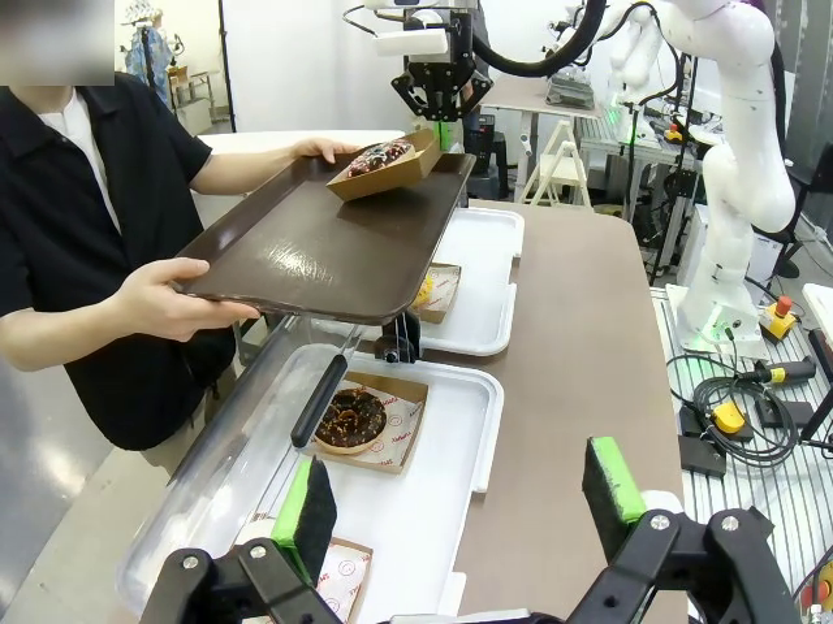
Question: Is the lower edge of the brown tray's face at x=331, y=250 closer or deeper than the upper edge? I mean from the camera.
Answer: Closer

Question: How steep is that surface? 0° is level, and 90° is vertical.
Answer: 4°

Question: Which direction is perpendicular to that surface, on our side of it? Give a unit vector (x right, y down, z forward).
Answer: (-0.06, -0.79, -0.61)

